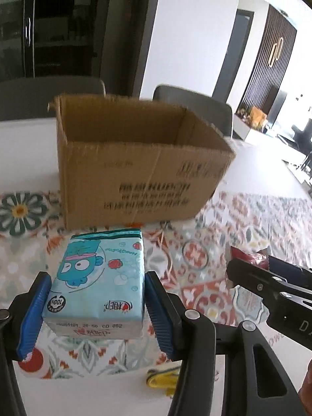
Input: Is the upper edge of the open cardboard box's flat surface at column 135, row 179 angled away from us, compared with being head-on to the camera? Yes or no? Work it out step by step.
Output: Normal (right, down, forward): x=0.32, y=0.78, z=-0.54
Result: no
